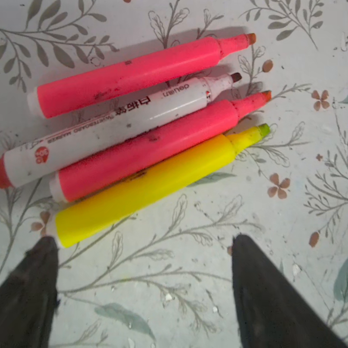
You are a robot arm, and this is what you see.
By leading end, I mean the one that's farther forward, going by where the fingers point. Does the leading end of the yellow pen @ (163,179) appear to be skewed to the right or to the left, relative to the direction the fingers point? to the right
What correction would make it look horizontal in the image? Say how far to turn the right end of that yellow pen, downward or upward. turn it 27 degrees downward
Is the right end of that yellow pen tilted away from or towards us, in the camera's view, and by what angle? 7 degrees away from us
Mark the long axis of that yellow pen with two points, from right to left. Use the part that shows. (268,125) and (49,237)
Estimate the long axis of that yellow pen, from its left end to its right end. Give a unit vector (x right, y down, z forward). [0.89, -0.42, 0.14]
